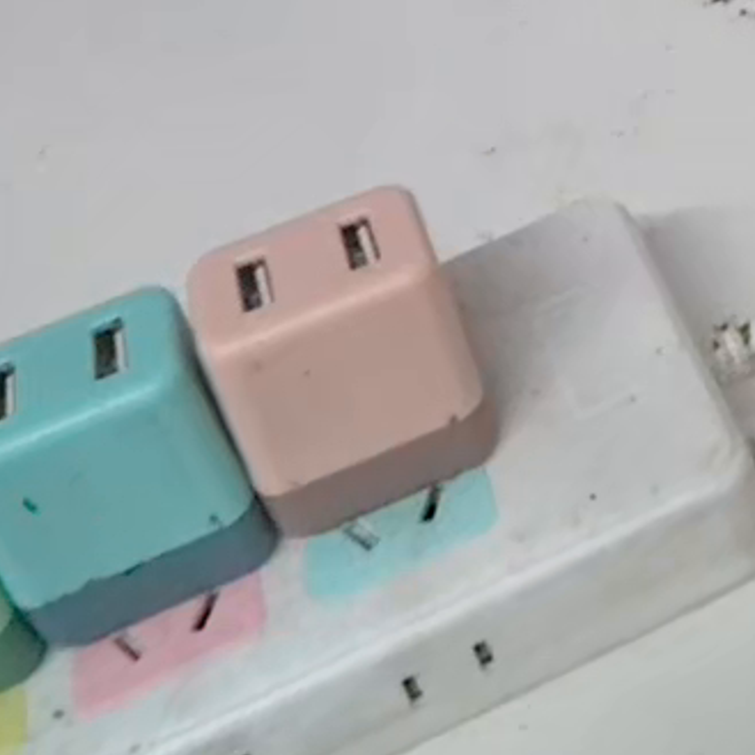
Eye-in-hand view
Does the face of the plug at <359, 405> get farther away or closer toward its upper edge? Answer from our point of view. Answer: Closer.
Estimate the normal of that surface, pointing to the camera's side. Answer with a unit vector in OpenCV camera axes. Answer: [0.21, 0.65, -0.73]
